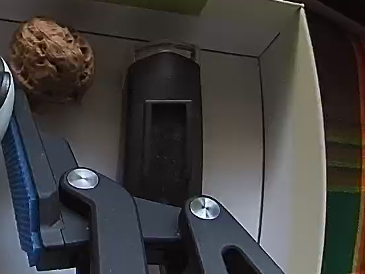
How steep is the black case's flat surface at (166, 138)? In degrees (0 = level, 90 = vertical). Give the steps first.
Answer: Normal (right, down, forward): (0.27, -0.23, -0.93)
Up: (0.35, -0.31, -0.88)
Result: 7 degrees
